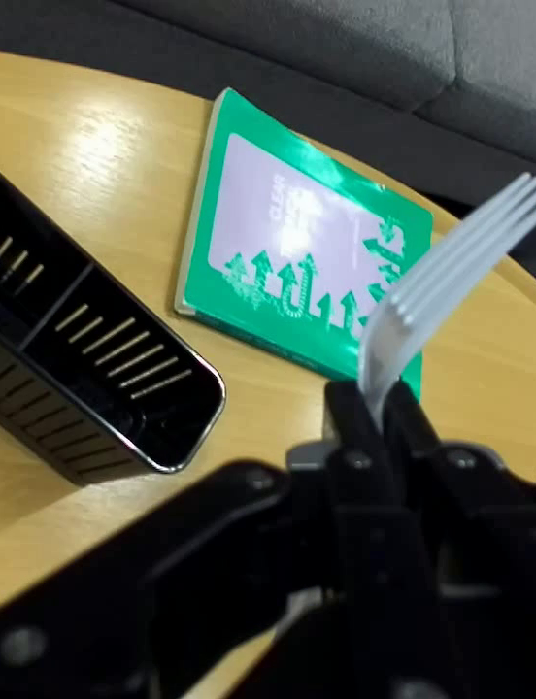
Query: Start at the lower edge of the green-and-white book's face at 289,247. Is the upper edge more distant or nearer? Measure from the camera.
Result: more distant
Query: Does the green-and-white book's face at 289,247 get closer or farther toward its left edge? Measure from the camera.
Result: closer
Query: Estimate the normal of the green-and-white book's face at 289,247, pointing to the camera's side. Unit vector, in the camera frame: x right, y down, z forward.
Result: x=0.59, y=-0.29, z=-0.76
